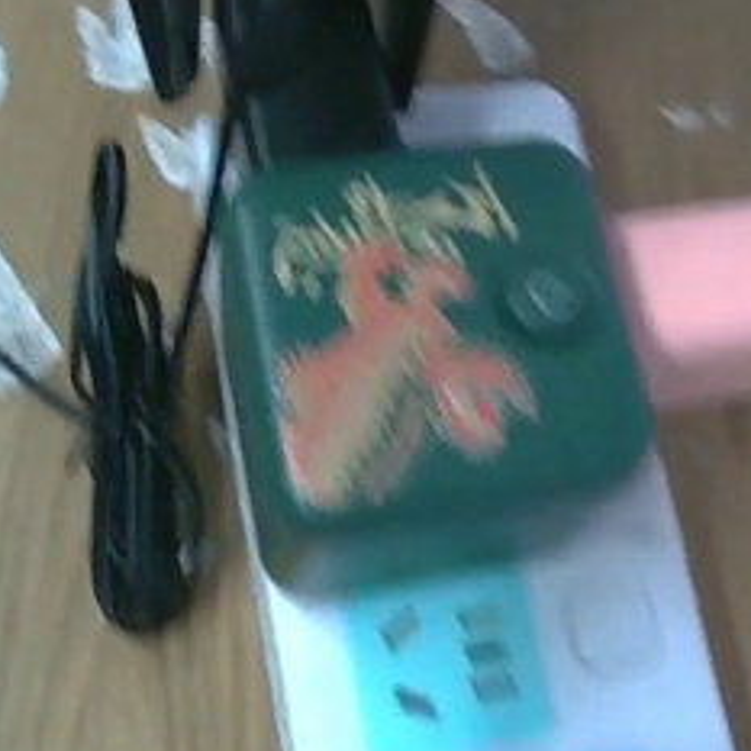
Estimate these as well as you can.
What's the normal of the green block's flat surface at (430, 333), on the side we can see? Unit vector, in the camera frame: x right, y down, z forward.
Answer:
(0.09, -0.33, -0.94)
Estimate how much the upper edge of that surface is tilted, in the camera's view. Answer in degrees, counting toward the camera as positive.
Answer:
-21
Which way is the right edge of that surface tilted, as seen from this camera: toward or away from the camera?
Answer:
away
